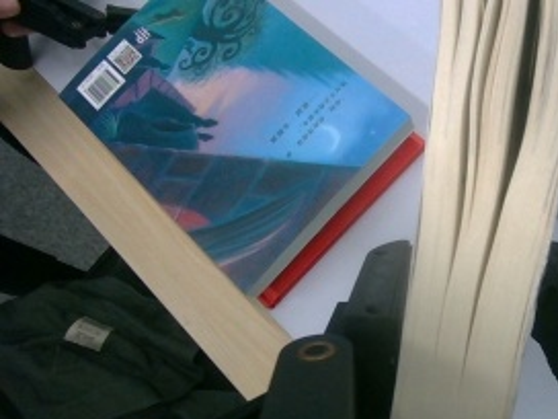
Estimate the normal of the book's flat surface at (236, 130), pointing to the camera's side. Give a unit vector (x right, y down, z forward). [-0.44, -0.25, -0.86]
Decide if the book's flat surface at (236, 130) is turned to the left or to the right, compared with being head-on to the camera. left
